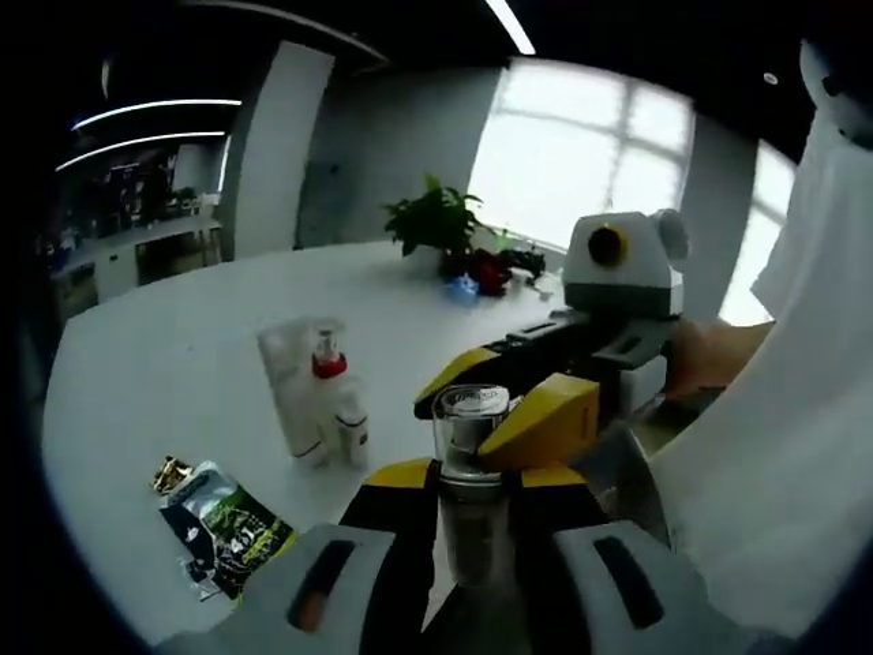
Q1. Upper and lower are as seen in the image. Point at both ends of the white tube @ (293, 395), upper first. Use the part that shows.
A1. (282, 322) and (311, 467)

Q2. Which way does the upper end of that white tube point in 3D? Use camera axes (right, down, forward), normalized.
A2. (0.13, -0.90, -0.42)

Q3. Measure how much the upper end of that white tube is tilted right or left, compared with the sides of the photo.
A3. 12° left

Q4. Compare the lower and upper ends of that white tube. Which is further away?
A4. the lower end

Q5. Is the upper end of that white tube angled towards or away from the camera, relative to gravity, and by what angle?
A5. 2° away from the camera

